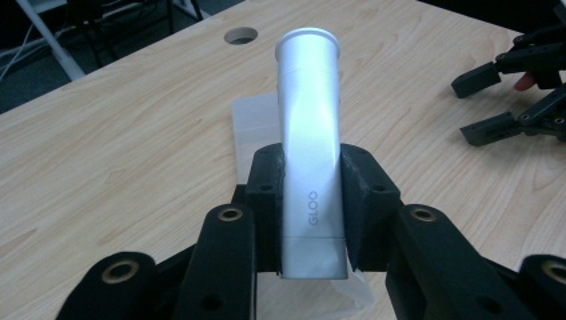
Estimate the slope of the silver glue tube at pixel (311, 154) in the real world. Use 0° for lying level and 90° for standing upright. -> 19°
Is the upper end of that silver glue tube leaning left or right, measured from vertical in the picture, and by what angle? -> left by 1°
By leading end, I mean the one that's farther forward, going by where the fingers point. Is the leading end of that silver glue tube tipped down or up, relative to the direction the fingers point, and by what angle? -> up by 53°
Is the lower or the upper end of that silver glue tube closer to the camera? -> lower
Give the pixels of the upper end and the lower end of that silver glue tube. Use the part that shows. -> (309, 28) and (314, 279)
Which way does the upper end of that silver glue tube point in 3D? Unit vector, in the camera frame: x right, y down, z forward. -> x=0.01, y=-0.95, z=0.31
